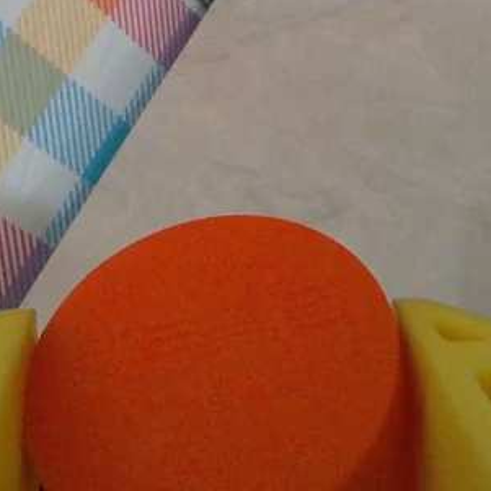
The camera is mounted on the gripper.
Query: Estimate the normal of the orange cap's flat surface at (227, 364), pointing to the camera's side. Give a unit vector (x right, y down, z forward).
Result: (-0.10, -0.66, -0.74)
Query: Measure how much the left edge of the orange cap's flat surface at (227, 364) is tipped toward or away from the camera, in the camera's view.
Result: away from the camera by 8 degrees
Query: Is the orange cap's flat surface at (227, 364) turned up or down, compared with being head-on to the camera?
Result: up
